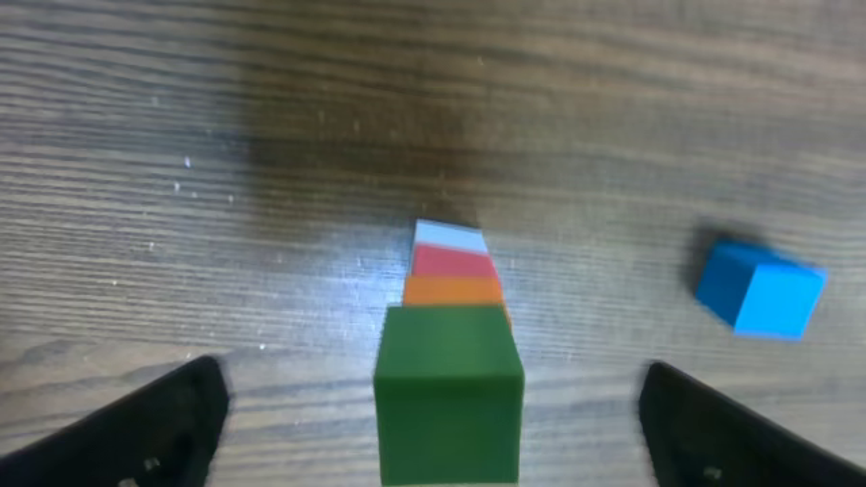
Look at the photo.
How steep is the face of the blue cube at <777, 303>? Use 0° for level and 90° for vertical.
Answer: 2°
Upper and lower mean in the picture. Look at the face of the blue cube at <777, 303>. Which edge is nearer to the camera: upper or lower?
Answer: upper
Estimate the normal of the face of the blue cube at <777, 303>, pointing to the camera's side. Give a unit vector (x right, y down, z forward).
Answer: x=0.01, y=0.33, z=-0.94
